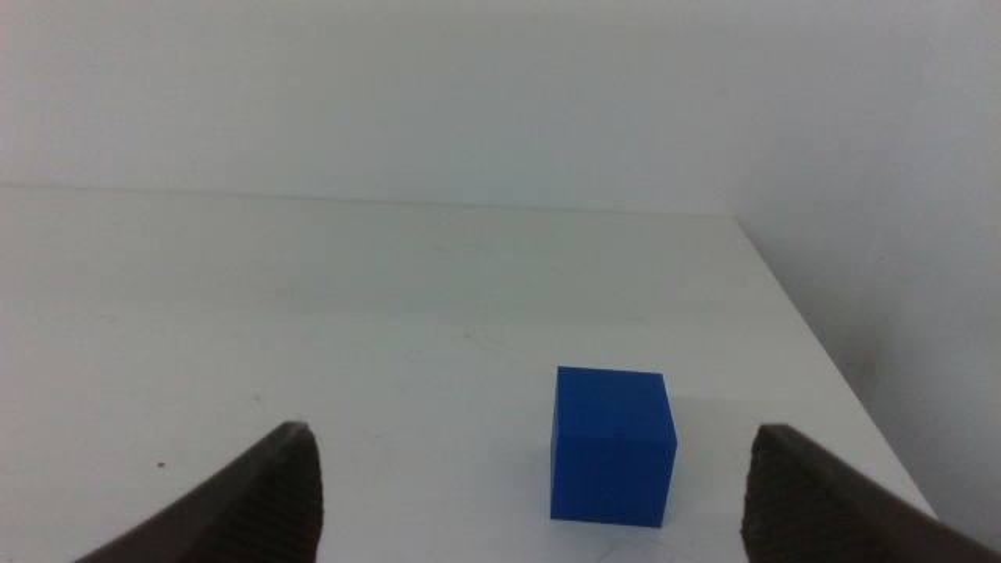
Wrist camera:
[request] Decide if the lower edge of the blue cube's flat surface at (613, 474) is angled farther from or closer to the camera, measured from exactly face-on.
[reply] farther
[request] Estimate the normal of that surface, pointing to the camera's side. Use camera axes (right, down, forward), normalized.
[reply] [-0.08, 0.53, -0.85]
